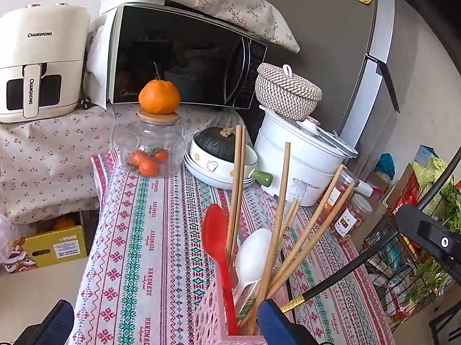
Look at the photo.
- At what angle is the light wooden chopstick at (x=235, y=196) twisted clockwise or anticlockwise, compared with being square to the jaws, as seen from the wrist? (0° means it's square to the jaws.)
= clockwise by 1°
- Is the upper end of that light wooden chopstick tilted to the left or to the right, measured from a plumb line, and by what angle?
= left by 20°
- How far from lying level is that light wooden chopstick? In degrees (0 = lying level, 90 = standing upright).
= 60°
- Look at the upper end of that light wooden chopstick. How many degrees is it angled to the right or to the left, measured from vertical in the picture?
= right by 5°
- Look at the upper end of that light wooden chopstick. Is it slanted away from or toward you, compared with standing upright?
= away
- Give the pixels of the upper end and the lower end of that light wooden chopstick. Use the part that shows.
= (x=238, y=125) and (x=226, y=267)
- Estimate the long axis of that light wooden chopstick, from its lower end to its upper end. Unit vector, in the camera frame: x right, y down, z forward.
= x=0.08, y=-1.00, z=-0.02
